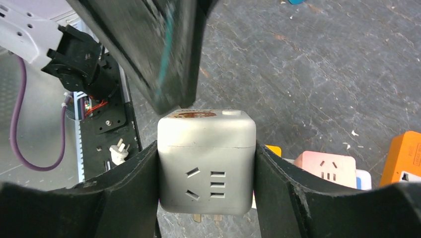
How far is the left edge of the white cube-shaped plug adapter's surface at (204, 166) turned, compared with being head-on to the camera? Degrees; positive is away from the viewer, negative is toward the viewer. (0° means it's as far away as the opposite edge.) 5
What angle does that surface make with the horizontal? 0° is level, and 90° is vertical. 26°.
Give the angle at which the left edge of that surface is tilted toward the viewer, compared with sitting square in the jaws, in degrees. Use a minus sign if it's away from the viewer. -4
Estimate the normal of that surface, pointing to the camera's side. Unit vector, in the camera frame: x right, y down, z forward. x=-0.06, y=0.07, z=-1.00
